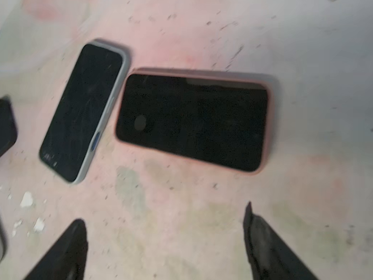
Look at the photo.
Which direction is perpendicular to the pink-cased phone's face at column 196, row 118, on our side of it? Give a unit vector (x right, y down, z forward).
[-0.33, -0.08, -0.94]
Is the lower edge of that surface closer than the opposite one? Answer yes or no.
Yes
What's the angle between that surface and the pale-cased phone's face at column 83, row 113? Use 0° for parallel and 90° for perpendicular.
0 degrees
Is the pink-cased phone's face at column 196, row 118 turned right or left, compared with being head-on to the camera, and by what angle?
17 degrees left
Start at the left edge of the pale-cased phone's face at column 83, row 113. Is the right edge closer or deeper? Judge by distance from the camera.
Closer
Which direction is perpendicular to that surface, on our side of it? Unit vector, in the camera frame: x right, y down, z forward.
[-0.33, -0.08, -0.94]
